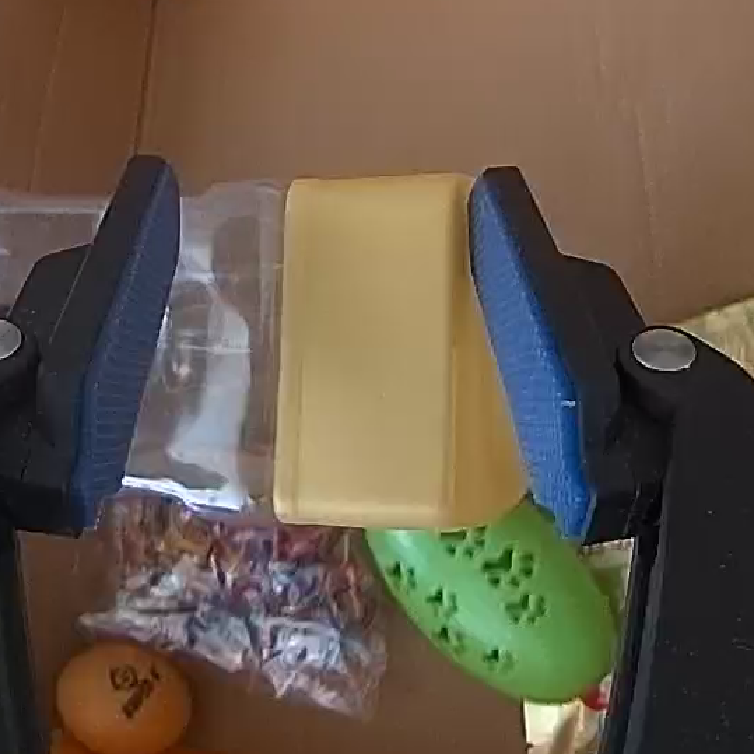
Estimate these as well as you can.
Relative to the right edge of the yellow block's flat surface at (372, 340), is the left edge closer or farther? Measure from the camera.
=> Farther.
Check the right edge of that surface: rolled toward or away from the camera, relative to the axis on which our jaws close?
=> Toward.
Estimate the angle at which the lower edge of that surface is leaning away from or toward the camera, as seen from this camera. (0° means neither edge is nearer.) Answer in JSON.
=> {"direction": "toward", "degrees": 7}
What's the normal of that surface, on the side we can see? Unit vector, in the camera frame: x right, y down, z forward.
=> [-0.34, -0.07, -0.94]
